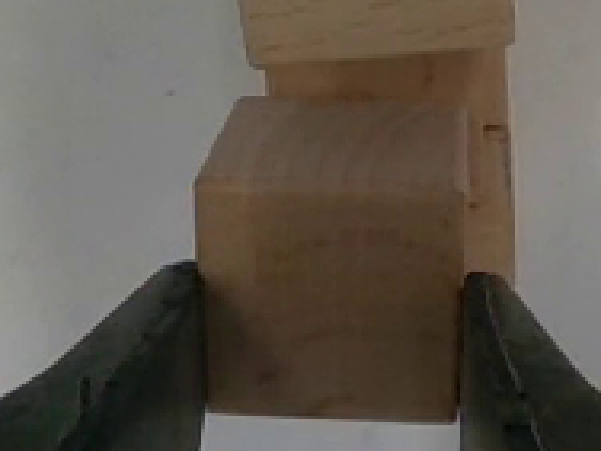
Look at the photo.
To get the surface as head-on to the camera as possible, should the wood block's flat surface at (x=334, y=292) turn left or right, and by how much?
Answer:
Turn it 4° right
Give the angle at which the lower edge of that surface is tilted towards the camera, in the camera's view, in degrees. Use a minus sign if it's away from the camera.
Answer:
-27
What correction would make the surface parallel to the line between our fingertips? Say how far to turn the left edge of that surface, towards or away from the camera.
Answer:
Turn it 1° towards the camera
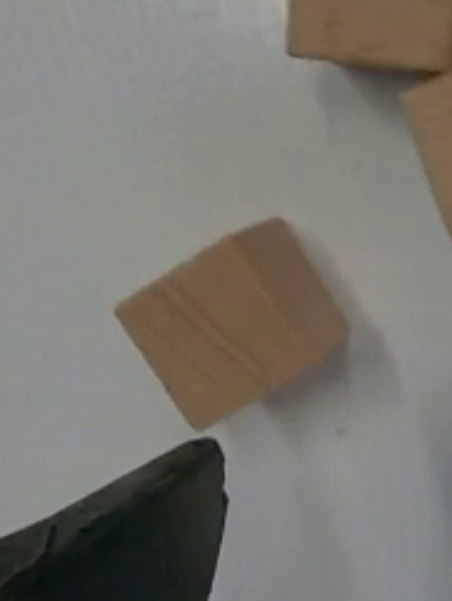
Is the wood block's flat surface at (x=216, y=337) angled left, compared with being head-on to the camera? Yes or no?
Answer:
Yes
